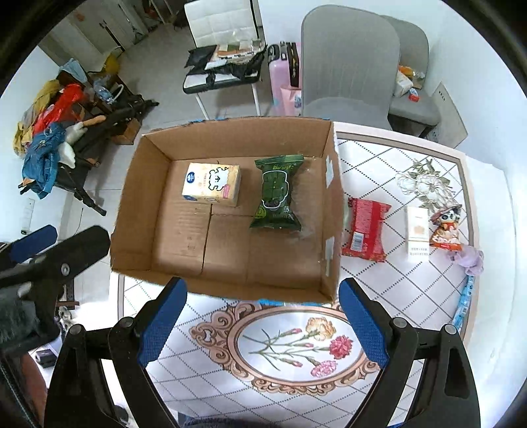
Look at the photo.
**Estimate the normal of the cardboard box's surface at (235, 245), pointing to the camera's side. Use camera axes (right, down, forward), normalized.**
(-0.13, -0.26, -0.96)

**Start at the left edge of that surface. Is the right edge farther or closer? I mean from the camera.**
closer

